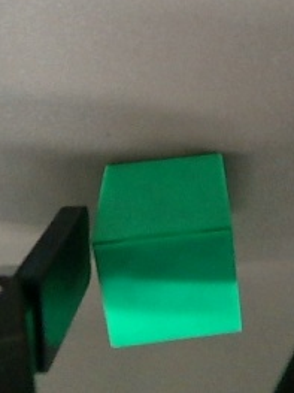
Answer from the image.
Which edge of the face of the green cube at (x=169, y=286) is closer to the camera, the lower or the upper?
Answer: The upper edge
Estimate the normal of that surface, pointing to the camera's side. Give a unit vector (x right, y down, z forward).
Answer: x=-0.08, y=0.49, z=-0.87
